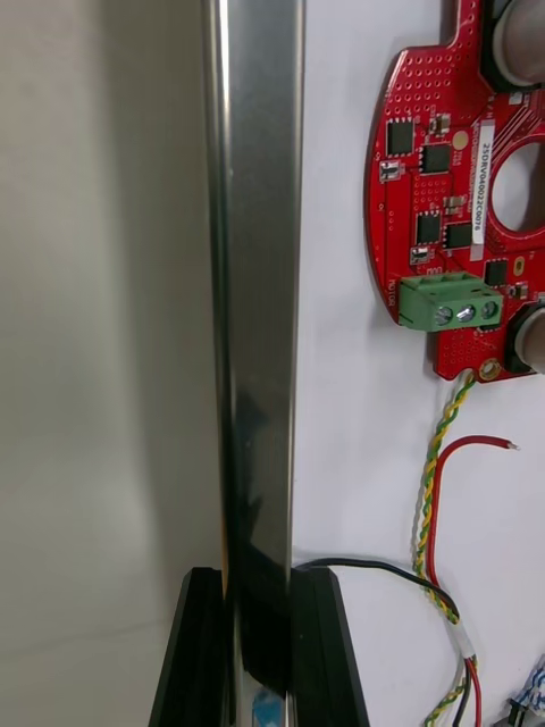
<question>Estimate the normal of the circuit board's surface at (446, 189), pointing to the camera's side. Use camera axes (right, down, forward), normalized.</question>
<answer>[0.31, 0.35, -0.88]</answer>
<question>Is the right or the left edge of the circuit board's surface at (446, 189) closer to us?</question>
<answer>Left</answer>
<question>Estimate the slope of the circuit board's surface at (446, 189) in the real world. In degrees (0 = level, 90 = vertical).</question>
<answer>1°</answer>
